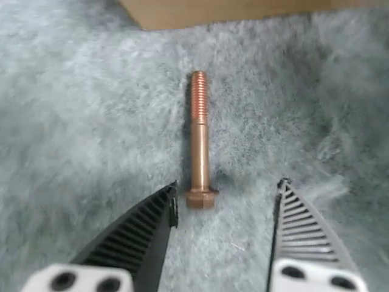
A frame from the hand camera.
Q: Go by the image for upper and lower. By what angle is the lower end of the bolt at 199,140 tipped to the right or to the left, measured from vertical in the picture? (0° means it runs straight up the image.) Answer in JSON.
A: {"direction": "right", "degrees": 1}
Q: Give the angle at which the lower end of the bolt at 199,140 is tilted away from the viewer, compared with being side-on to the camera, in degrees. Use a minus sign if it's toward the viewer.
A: -4
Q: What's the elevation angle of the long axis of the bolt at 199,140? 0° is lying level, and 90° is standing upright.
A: 2°
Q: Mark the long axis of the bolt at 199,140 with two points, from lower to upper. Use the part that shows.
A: 201,208 and 198,70
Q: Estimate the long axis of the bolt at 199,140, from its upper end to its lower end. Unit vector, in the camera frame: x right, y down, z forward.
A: (0.02, 1.00, -0.04)
